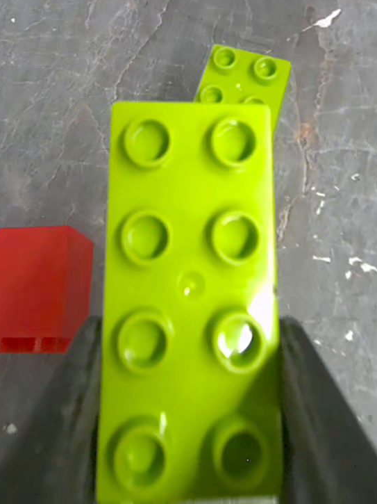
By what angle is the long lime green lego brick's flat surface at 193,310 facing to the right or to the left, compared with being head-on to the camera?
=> 4° to the right
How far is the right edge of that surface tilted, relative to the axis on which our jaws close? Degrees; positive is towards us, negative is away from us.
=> -3
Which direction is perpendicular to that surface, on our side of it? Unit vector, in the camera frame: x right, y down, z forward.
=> (0.05, 0.05, -1.00)
